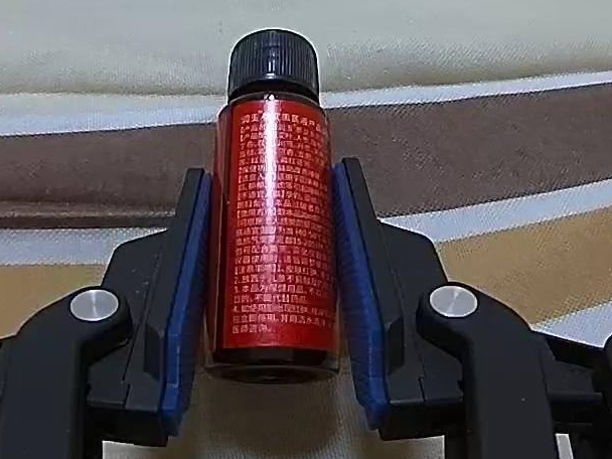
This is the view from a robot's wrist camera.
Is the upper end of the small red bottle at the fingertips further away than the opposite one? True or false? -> true
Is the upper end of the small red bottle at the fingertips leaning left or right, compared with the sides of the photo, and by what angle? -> right by 2 deg
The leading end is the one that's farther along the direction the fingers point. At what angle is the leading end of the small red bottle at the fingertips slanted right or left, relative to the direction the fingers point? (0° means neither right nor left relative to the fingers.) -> right by 2 deg
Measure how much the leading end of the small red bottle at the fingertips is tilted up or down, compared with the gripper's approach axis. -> up by 33 deg
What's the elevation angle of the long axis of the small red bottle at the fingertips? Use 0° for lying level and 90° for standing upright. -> 1 deg
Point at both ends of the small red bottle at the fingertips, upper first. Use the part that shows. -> (276,29) and (265,377)
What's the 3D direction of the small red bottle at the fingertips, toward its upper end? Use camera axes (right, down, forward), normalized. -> [0.00, -0.91, 0.41]
